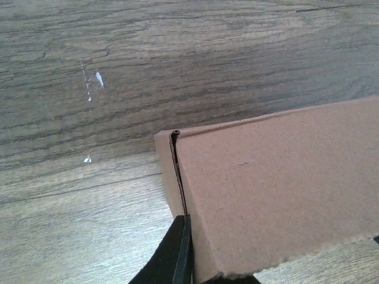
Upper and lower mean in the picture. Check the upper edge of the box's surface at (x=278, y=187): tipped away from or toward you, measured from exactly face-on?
Away from me
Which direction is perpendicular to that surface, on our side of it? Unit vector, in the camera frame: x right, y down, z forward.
[-0.07, -0.79, -0.60]
